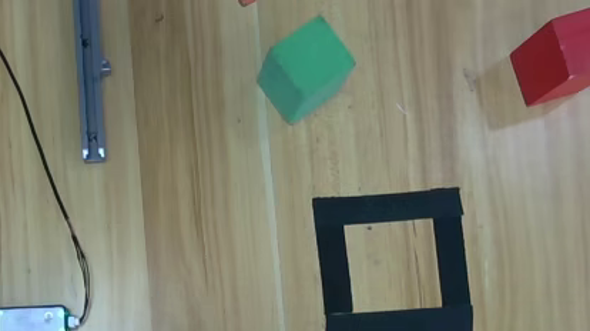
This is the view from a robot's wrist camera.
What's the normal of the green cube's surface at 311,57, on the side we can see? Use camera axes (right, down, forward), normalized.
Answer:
x=0.24, y=-0.33, z=-0.91
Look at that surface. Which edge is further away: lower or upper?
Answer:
upper
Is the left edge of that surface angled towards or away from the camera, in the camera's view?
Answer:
towards
